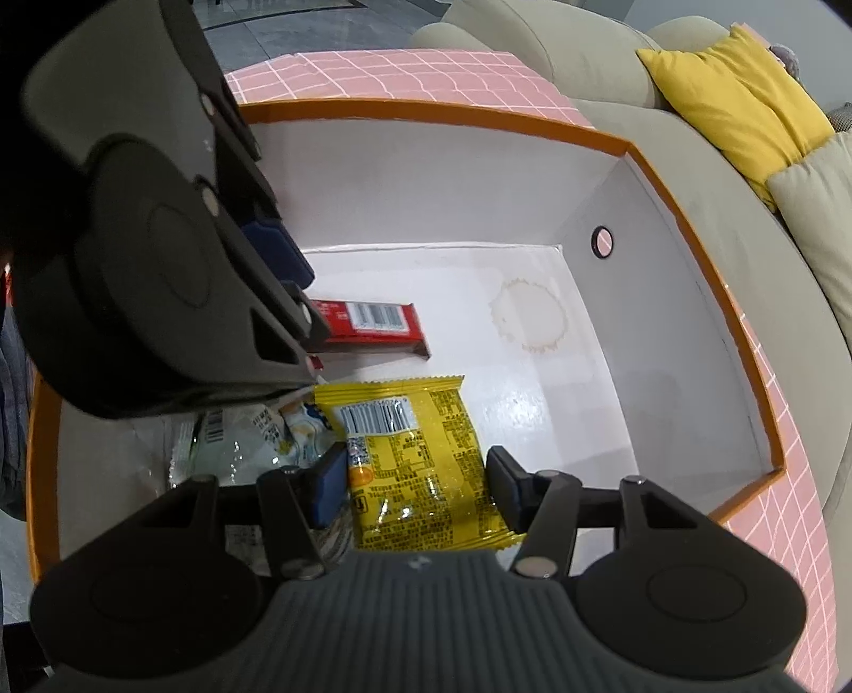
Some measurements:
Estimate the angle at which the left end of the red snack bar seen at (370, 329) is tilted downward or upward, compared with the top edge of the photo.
1° downward
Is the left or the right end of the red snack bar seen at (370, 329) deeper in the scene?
the right end
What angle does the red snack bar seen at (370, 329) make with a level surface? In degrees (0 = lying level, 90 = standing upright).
25°
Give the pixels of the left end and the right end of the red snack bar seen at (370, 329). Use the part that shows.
(310, 331) and (430, 328)
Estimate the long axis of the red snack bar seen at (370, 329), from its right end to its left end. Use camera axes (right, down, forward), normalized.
[-0.74, 0.04, -0.67]
